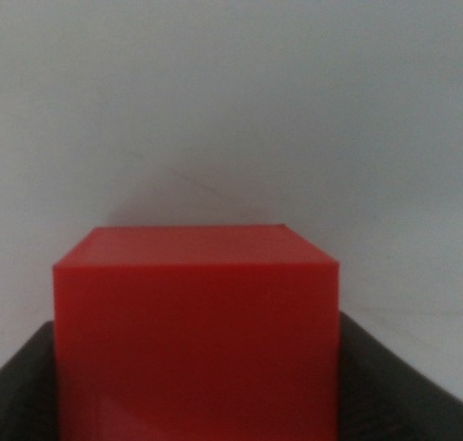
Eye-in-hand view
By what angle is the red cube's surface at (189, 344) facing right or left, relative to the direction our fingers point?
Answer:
3° right.
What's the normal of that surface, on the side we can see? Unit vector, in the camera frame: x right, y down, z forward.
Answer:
x=0.13, y=0.05, z=-0.99
